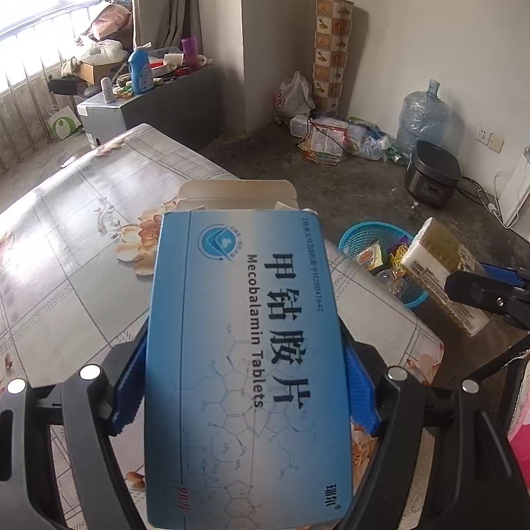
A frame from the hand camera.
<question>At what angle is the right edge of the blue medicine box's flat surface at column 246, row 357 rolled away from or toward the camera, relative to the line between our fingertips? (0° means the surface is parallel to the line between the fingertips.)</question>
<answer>0°</answer>
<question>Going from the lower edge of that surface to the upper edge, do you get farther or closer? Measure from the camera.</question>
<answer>farther</answer>
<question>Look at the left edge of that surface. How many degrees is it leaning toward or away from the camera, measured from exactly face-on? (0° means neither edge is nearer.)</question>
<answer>toward by 3°</answer>
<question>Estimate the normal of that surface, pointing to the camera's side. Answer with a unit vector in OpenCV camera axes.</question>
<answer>[0.10, -0.49, -0.87]</answer>
